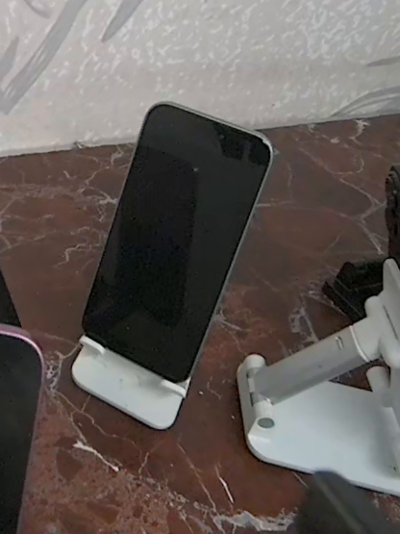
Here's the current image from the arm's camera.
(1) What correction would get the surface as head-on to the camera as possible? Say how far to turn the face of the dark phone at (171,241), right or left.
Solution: turn it right by 12°
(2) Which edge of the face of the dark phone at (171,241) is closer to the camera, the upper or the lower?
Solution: the upper edge
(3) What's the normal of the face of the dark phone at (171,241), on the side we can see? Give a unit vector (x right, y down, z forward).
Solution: x=-0.16, y=0.28, z=-0.95
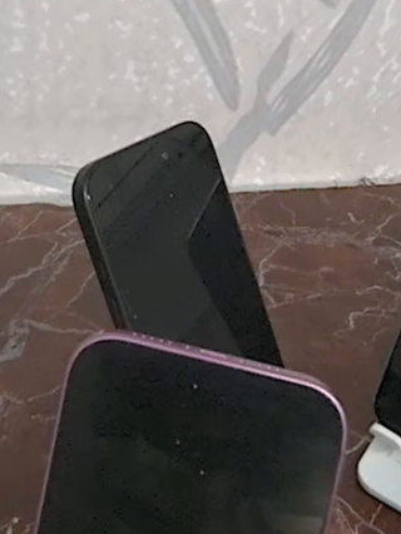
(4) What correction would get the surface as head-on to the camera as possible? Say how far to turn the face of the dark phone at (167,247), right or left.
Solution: turn it left by 44°
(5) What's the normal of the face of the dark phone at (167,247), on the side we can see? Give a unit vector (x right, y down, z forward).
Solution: x=0.72, y=-0.07, z=-0.69
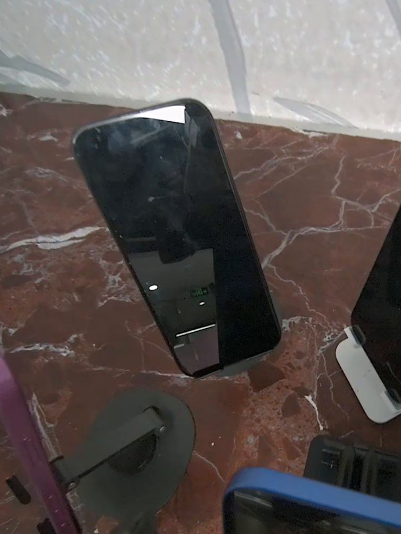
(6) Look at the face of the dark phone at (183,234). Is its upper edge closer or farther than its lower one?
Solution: closer
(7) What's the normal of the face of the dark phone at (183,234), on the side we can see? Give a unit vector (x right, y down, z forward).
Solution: x=-0.02, y=0.29, z=-0.96
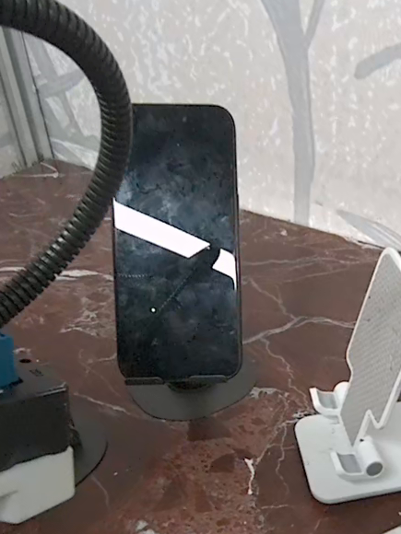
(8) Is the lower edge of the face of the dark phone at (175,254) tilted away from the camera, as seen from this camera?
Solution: no
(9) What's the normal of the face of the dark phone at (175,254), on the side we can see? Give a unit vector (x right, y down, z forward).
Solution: x=-0.11, y=-0.13, z=-0.99
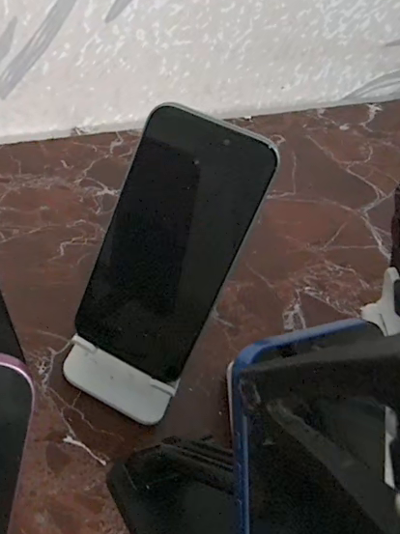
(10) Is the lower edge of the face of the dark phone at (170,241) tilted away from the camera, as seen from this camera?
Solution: yes
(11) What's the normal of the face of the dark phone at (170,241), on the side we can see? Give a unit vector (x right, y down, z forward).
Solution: x=-0.16, y=0.32, z=-0.94
